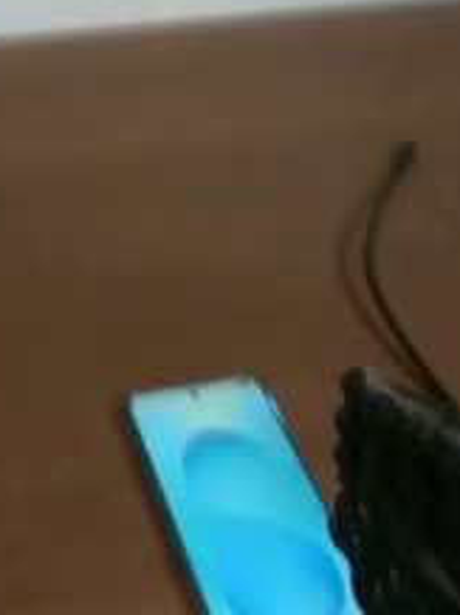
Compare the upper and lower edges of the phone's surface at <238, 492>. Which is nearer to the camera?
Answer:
lower
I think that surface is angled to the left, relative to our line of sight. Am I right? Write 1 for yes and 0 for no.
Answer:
0
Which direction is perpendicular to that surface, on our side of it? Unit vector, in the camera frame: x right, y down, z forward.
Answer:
x=0.18, y=-0.63, z=-0.76
